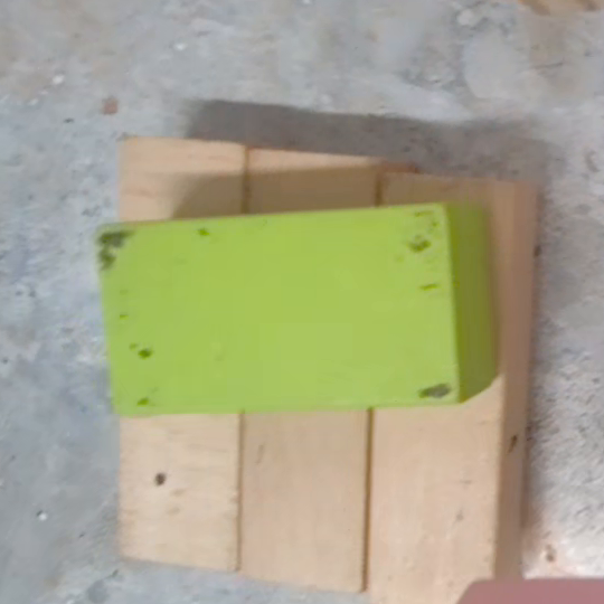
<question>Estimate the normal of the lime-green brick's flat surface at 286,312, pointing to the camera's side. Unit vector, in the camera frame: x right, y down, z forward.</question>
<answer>x=-0.56, y=0.11, z=-0.82</answer>
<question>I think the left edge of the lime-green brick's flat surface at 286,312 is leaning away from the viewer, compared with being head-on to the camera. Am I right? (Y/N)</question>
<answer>Y</answer>
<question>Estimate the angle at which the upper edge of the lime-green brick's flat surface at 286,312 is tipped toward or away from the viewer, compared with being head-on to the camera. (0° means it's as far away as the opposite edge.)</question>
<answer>toward by 9 degrees</answer>
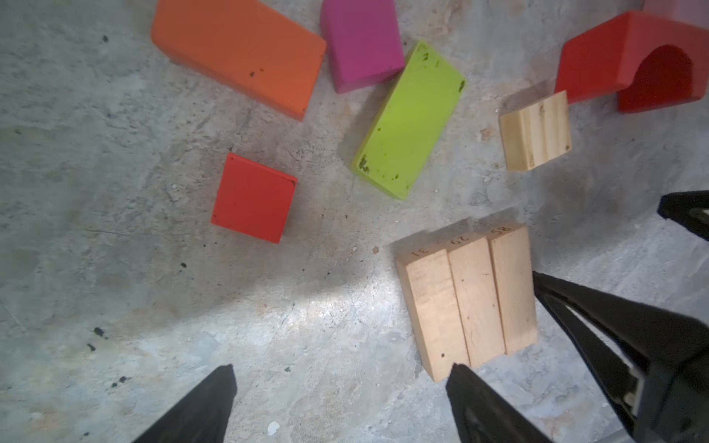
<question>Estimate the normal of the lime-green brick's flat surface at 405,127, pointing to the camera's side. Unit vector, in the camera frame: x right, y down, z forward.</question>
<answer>x=0.25, y=0.15, z=-0.96</answer>
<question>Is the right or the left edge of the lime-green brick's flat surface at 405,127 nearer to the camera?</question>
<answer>left</answer>
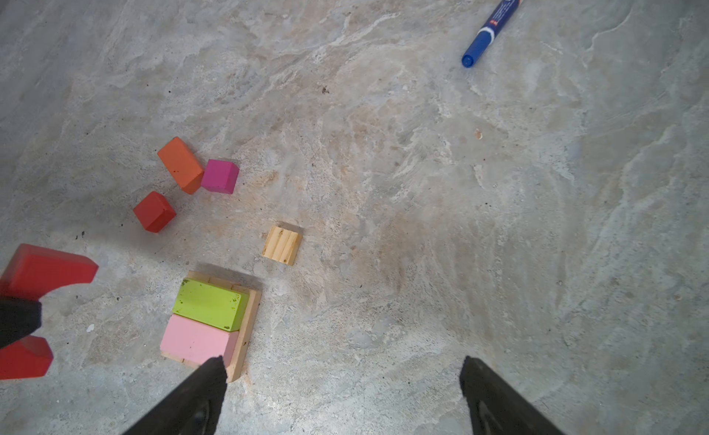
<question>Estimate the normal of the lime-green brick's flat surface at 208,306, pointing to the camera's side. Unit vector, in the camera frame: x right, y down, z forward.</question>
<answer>x=-0.07, y=-0.31, z=-0.95</answer>
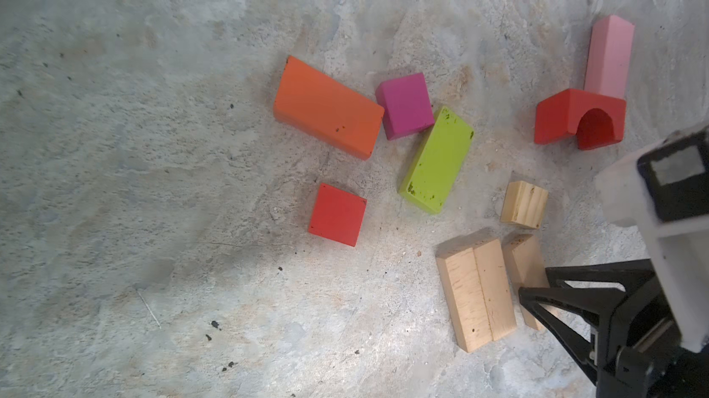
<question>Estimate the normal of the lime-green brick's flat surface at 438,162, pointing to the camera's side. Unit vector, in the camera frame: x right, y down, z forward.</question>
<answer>x=0.22, y=-0.08, z=-0.97</answer>
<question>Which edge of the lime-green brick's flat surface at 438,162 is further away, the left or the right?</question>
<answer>right</answer>
